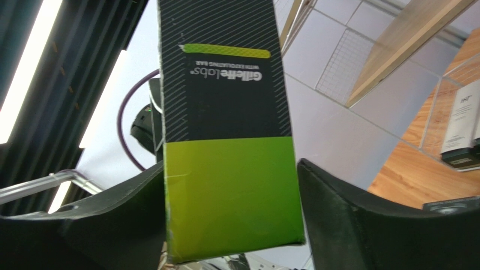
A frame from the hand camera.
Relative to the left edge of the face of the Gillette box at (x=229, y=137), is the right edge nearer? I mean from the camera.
No
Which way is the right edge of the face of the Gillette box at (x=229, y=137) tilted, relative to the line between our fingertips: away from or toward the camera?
Away from the camera
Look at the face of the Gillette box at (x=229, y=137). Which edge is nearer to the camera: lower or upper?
The lower edge
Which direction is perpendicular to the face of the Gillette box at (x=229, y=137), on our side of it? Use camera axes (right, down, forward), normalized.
(0.24, -0.20, -0.95)
